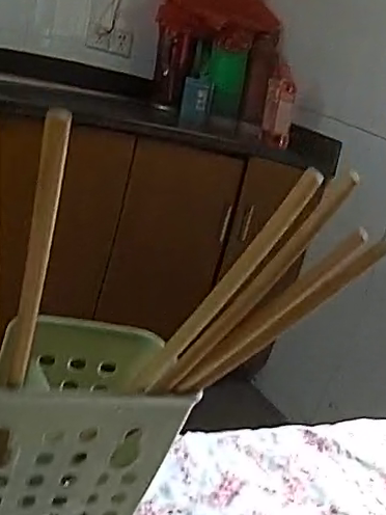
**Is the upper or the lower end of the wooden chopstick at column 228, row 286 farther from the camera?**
The lower end

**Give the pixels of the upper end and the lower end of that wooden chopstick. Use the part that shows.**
column 319, row 172 and column 129, row 395

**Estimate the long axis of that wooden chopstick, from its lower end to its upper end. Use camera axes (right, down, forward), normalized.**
x=0.59, y=-0.70, z=-0.41

